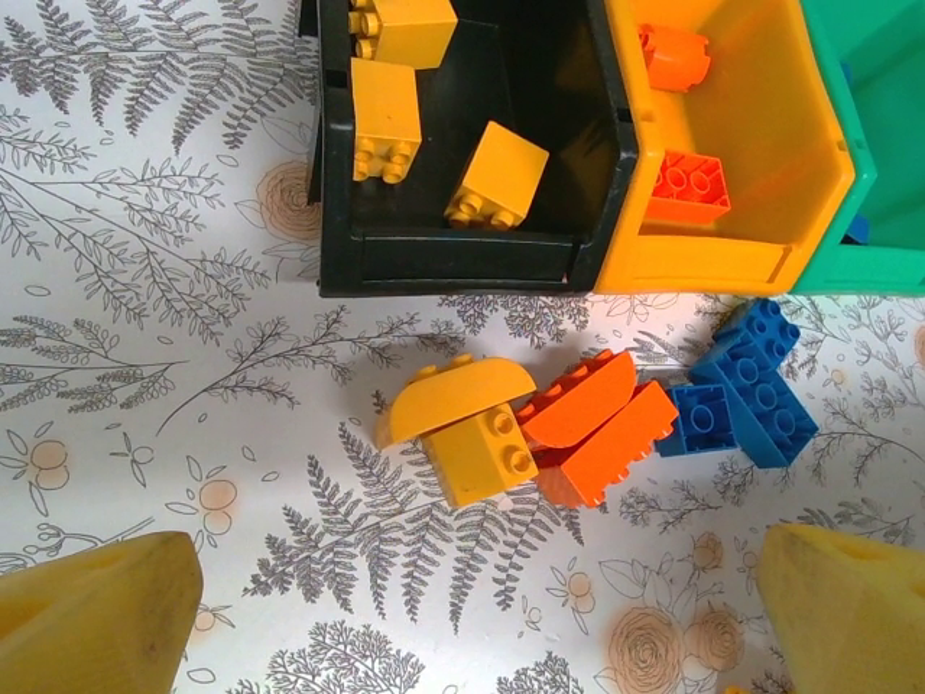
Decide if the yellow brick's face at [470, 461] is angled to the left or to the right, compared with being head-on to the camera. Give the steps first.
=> Normal (right, down, forward): x=-0.38, y=0.09, z=-0.92
Result: Left
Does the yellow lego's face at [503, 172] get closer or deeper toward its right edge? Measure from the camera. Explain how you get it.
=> Normal (right, down, forward): x=0.29, y=-0.23, z=-0.93
Result: Deeper
